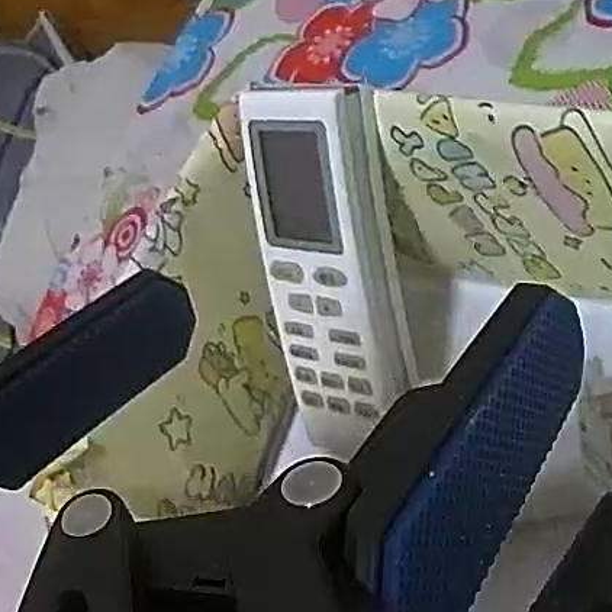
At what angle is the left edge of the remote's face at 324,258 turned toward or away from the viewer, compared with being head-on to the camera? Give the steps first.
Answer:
Normal (right, down, forward): (-0.65, 0.35, -0.68)
Result: away by 42 degrees
